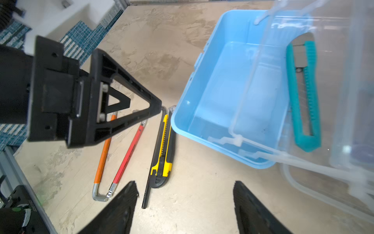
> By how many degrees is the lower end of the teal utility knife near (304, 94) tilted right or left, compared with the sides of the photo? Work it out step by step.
Ends: lower (306, 151); upper (301, 34)
Result: right by 3 degrees
